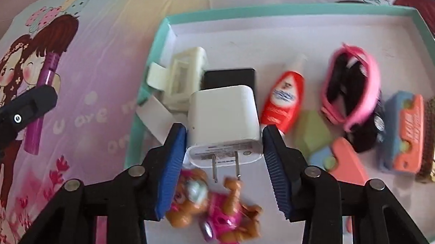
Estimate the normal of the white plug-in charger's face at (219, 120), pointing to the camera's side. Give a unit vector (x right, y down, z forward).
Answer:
(-0.09, -0.56, -0.82)
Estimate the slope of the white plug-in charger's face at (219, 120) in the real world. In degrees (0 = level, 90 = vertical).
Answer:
15 degrees.
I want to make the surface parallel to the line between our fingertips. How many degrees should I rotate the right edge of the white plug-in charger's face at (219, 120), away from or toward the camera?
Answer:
Turn it away from the camera by 5 degrees.
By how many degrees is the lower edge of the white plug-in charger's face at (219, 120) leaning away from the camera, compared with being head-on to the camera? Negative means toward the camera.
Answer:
-35
